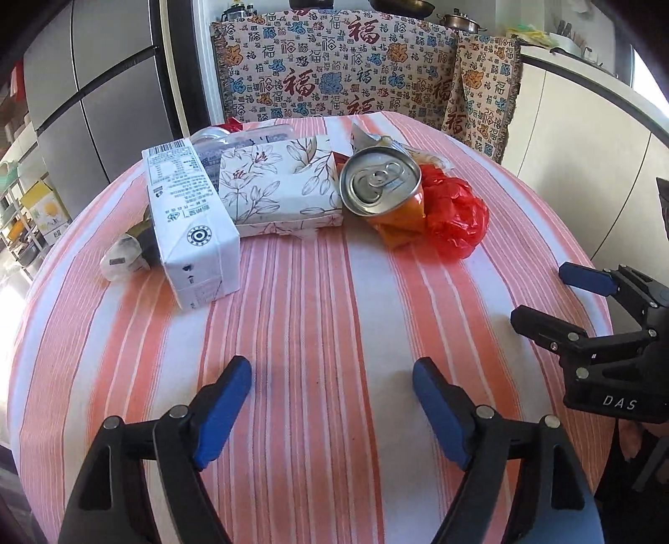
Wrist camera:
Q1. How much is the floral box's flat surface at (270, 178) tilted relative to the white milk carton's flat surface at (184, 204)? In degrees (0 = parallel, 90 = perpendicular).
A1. 14°

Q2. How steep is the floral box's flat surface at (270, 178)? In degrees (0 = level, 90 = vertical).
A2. 21°

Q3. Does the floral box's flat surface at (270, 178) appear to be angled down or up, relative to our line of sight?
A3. up

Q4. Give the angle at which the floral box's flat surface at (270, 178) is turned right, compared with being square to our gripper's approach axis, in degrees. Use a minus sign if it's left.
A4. 8

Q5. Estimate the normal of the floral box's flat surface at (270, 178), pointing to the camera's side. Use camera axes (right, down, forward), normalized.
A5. [0.16, -0.36, -0.92]

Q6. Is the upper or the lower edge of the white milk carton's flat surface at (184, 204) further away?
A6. upper

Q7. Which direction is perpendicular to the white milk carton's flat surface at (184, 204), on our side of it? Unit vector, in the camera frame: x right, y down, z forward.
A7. [0.26, -0.55, -0.79]

